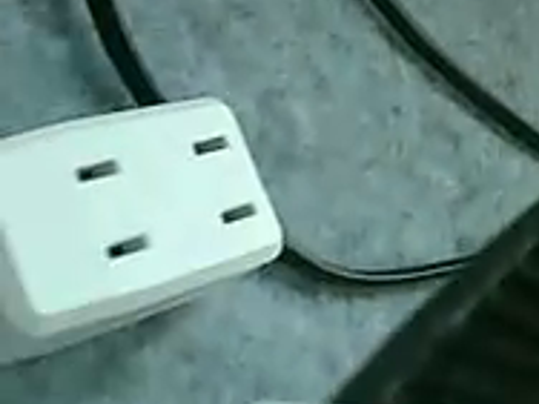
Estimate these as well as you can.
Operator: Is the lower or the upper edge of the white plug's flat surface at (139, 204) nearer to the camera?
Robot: Lower.
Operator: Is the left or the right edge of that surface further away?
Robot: Right.
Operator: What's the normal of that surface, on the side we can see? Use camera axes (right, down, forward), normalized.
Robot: x=0.67, y=-0.32, z=-0.66
